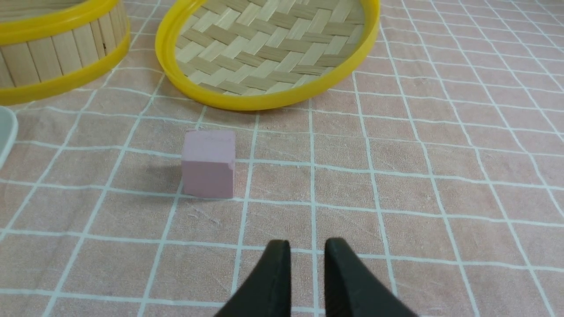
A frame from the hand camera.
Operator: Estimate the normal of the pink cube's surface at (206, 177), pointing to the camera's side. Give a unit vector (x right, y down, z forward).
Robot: [-0.01, 0.65, -0.76]
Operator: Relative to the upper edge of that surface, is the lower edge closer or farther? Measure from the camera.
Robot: farther
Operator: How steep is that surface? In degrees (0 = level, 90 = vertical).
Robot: 89°
